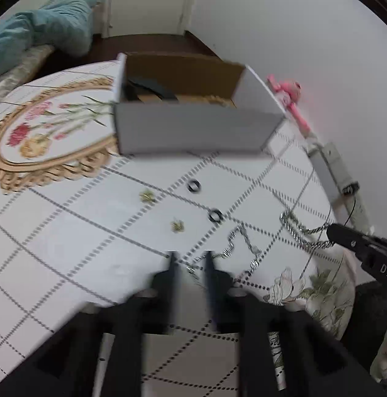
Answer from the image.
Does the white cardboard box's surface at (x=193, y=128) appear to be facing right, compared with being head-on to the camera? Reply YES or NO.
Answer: YES
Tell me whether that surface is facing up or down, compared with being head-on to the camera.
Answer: down
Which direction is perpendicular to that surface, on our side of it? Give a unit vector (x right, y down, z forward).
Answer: x=0.19, y=0.91, z=-0.37
